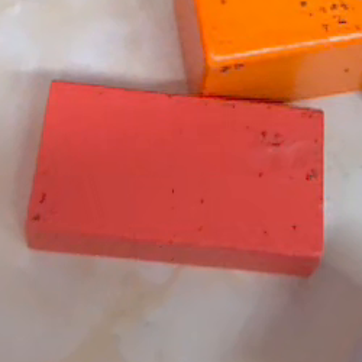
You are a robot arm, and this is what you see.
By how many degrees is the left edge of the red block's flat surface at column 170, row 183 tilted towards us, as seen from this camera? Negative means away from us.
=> 3
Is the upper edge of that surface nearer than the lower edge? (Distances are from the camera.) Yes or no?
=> No
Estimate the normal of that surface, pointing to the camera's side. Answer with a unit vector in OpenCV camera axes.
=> (0.06, -0.23, -0.97)
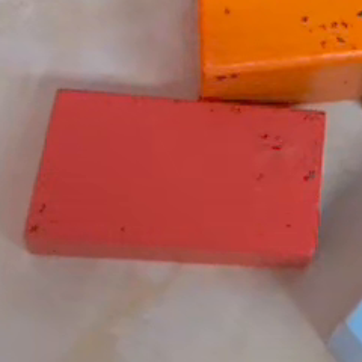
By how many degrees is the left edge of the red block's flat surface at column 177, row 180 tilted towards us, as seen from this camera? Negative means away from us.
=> 0
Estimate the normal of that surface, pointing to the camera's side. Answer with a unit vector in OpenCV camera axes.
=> (0.01, -0.18, -0.98)
